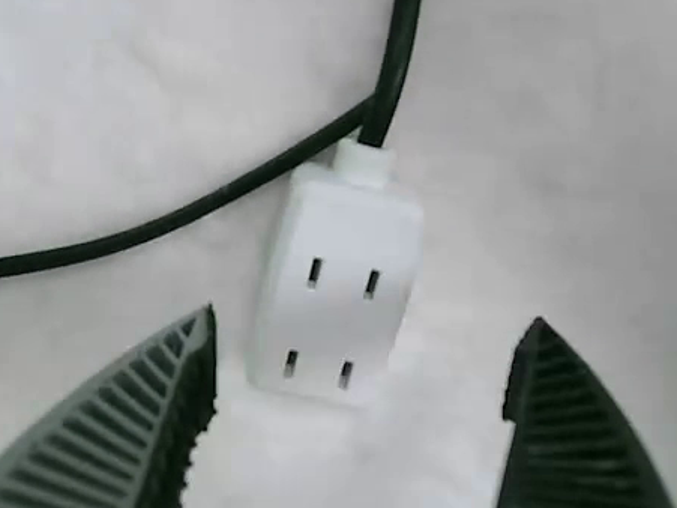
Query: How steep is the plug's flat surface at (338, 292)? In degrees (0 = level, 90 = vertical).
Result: 1°
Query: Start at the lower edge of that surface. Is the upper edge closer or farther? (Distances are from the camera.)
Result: Closer
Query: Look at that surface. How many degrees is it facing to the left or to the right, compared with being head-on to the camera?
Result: Right by 5°
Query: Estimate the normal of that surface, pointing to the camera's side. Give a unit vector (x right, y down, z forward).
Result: (0.08, 0.46, -0.88)
